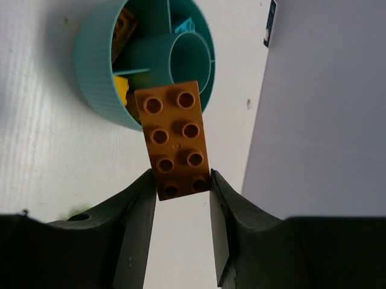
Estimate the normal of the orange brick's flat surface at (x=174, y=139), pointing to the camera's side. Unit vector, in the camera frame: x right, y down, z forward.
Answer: x=0.12, y=0.26, z=-0.96
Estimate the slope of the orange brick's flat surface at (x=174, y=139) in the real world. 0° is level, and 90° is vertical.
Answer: 42 deg
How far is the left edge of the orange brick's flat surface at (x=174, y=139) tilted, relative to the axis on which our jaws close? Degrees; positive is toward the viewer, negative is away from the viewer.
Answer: 7
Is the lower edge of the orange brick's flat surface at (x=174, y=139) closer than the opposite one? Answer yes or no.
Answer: No
